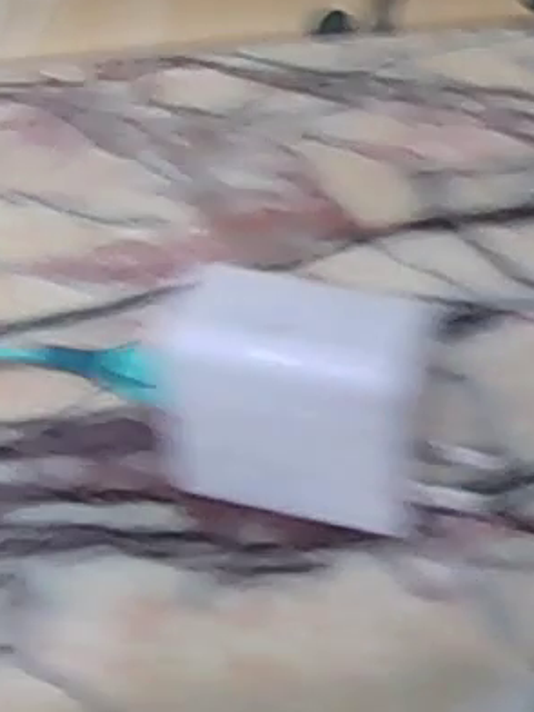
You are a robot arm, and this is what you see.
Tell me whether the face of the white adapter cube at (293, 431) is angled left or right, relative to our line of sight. left
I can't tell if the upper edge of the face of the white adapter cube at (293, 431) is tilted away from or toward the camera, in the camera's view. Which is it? toward
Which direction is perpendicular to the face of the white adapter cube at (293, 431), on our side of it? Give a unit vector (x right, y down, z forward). (-0.29, 0.63, -0.72)
